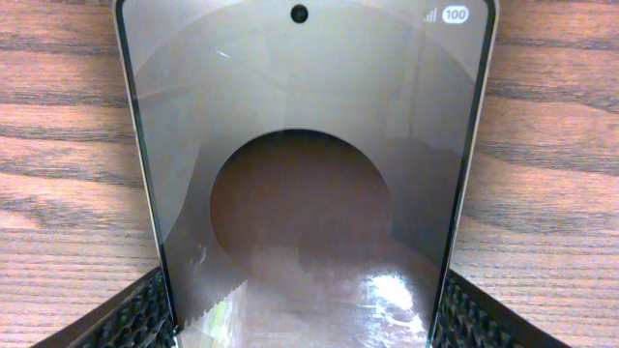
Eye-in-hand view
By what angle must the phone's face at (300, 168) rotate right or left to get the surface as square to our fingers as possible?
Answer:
turn it 1 degree right
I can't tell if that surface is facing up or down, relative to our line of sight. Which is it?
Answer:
down
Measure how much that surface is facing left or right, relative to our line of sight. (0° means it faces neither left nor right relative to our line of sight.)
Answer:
4 degrees left
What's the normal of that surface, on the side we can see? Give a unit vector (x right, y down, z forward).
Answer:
x=-0.03, y=0.37, z=-0.93
